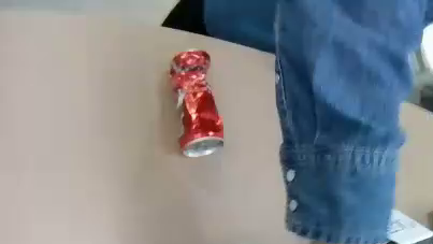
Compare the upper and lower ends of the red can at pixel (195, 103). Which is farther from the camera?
the upper end
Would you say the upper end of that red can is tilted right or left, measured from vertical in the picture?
left
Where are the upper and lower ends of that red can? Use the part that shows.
(185, 51) and (206, 154)
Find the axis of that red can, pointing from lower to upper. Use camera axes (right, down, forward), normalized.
(-0.22, -0.91, 0.36)
